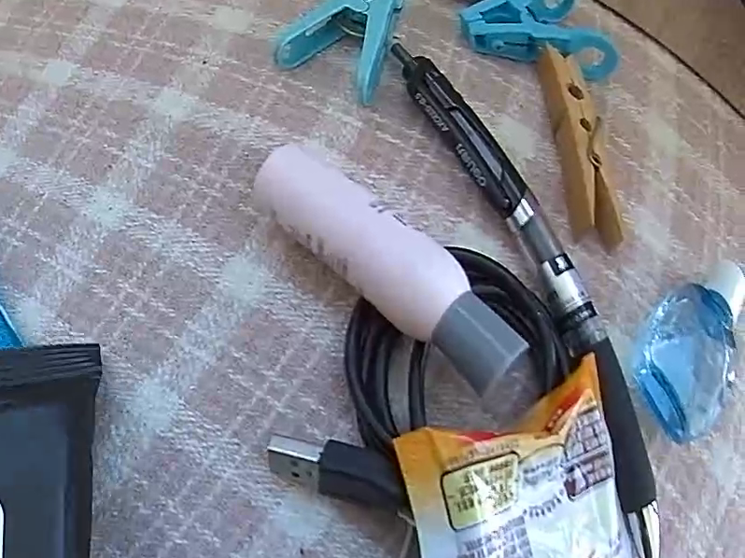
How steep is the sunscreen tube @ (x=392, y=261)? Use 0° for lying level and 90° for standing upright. 4°
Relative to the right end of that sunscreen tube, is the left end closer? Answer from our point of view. no
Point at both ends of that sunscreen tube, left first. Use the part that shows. (x=266, y=159) and (x=504, y=379)
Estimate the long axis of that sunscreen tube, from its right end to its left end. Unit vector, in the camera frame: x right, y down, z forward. x=-0.72, y=-0.63, z=0.28
